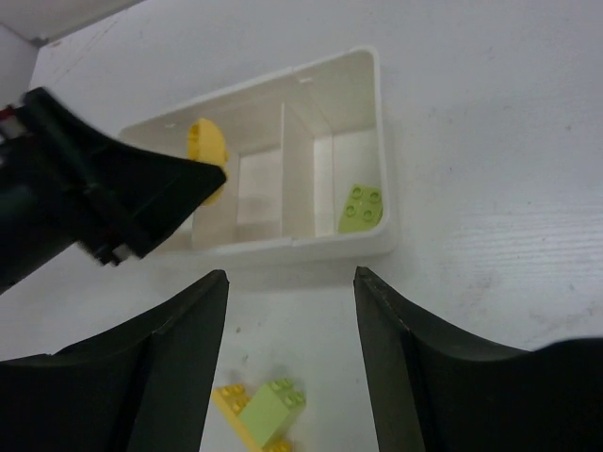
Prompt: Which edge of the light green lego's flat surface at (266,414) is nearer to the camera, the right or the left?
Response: Right

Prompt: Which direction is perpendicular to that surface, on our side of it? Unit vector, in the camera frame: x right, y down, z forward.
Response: (-0.38, -0.31, -0.87)

